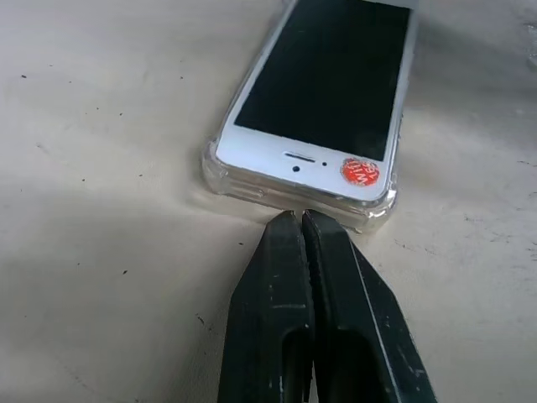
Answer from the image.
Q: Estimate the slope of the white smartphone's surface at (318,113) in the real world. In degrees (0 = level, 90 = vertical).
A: 1°
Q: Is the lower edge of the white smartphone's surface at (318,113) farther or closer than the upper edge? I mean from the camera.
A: Closer
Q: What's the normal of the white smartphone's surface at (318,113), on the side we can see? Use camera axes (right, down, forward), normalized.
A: (0.06, -0.53, -0.84)
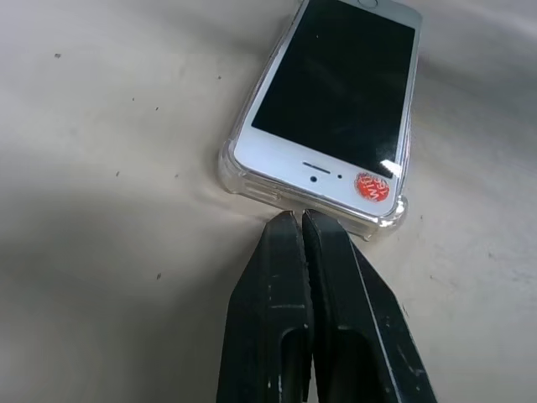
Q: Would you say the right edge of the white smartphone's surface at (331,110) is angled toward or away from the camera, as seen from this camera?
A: Away
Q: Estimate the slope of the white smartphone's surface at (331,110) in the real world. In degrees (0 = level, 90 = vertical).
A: 4°
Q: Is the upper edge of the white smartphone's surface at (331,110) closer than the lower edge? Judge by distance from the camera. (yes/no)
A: No
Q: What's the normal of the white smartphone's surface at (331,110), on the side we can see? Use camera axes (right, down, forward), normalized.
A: (0.15, -0.44, -0.89)
